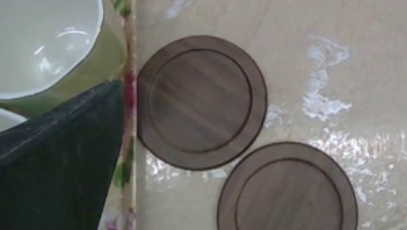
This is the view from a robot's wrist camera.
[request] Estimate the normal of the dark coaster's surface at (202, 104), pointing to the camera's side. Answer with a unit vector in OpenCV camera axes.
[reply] [-0.10, -0.14, -0.99]
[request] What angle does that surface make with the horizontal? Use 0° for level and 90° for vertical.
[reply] 1°.
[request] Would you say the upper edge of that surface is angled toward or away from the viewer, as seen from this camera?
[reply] Away from the viewer.
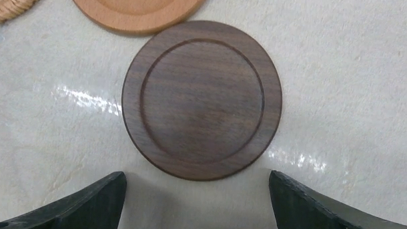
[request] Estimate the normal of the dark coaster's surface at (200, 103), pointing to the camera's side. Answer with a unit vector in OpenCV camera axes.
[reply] [0.00, -0.12, -0.99]
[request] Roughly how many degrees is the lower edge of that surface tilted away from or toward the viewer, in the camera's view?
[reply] 9° toward the viewer.
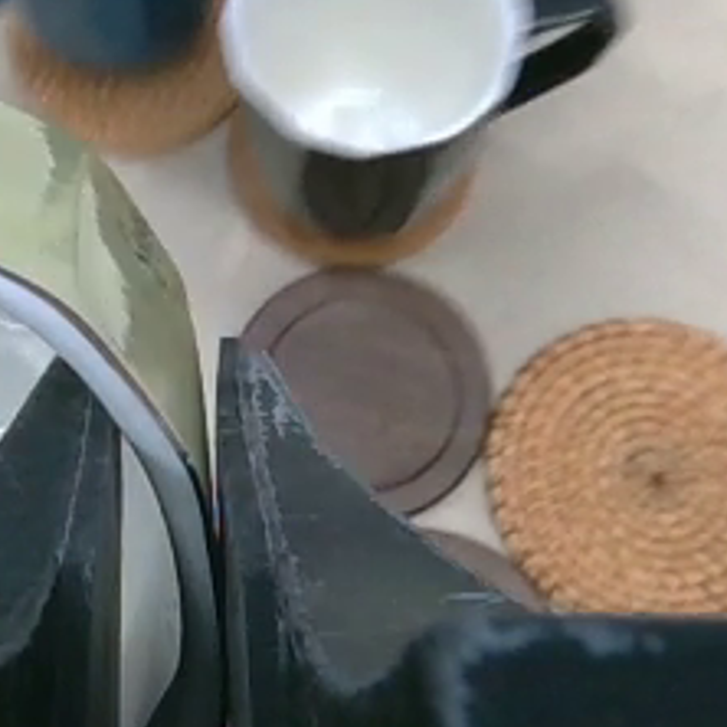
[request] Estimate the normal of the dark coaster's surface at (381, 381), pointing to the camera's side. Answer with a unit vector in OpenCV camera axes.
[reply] [0.04, -0.24, -0.97]
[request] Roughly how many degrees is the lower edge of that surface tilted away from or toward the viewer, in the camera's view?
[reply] 13° toward the viewer.
